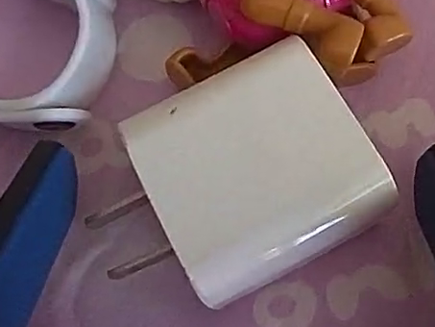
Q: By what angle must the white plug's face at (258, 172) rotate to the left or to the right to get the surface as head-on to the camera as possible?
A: turn it to the right by 3°
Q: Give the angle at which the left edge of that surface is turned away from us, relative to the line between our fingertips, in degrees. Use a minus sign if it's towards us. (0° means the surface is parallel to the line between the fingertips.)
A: 5
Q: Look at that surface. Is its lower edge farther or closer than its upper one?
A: closer
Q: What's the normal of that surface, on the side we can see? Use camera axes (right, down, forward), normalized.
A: (-0.12, -0.25, -0.96)
